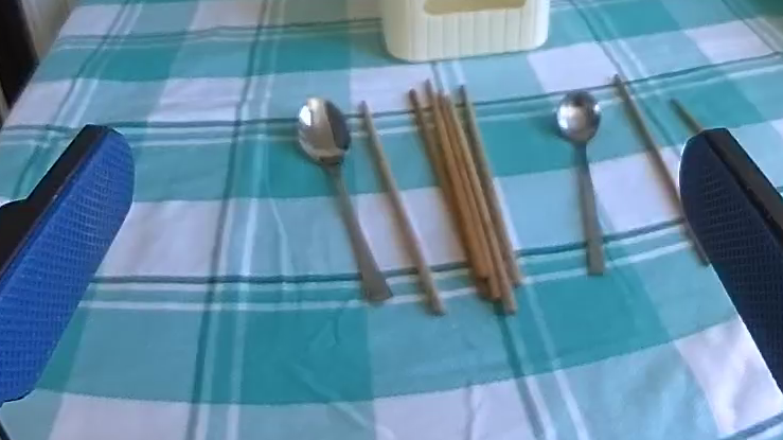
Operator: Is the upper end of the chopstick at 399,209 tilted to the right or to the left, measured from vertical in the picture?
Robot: left
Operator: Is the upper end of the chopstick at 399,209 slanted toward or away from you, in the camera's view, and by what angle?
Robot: 46 degrees away
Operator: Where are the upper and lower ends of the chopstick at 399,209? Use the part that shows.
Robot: 360,103 and 440,315
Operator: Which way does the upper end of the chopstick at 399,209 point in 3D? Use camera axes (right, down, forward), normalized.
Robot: [-0.24, -0.68, 0.69]
